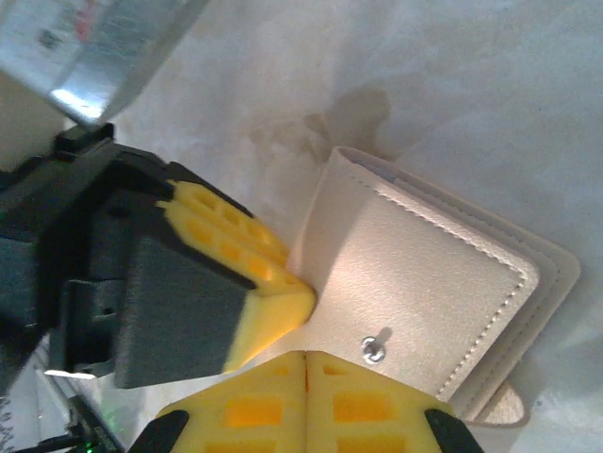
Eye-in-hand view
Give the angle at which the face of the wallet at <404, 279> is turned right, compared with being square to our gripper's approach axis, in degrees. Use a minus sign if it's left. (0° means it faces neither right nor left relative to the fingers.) -43
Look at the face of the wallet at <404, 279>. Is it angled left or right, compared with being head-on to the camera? Left
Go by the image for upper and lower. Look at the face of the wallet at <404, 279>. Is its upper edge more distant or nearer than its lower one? Nearer
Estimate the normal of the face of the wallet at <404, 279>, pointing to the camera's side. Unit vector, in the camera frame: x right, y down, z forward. (-0.67, 0.14, -0.73)
